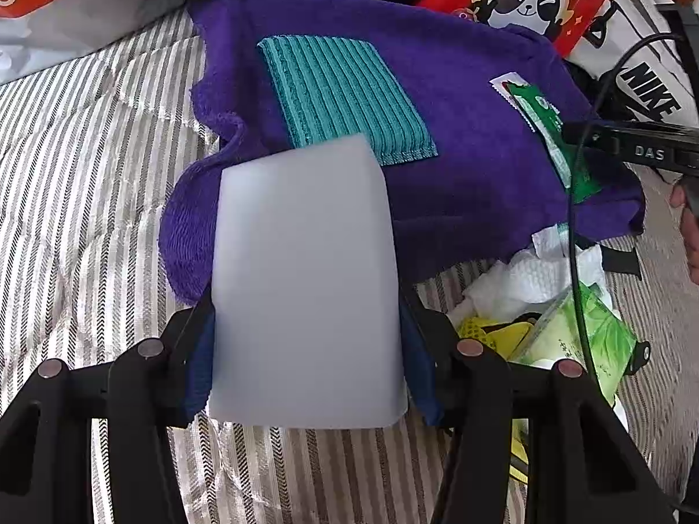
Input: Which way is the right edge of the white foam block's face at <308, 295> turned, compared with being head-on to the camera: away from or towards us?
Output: Towards us.
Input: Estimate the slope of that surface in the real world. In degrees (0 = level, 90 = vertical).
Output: 24°.
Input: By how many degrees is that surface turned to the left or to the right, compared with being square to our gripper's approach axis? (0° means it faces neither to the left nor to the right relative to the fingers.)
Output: 17° to the left.
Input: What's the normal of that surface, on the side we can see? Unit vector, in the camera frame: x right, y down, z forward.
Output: (-0.11, -0.17, -0.98)
